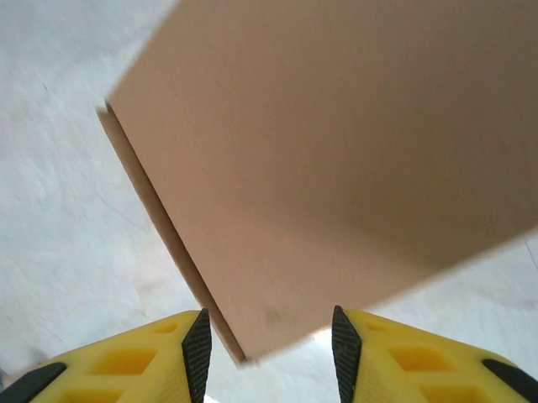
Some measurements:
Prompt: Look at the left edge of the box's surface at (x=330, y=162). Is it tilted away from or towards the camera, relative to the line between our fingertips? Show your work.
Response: Normal (right, down, forward): (-0.47, 0.09, -0.88)
Line between the fingertips: (1.00, -0.01, 0.00)
Result: Away

